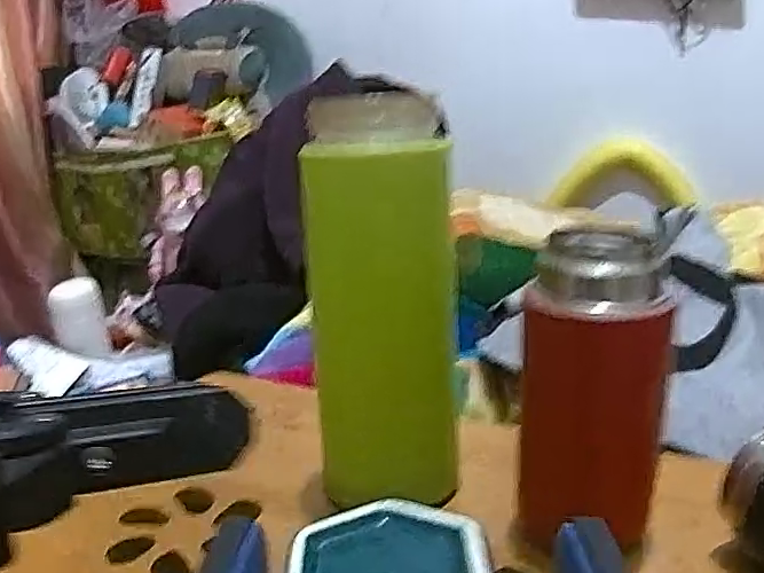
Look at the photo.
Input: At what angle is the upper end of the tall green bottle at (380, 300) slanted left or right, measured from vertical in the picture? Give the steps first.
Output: Ends: upper (365, 94); lower (397, 507)
Result: left by 4 degrees
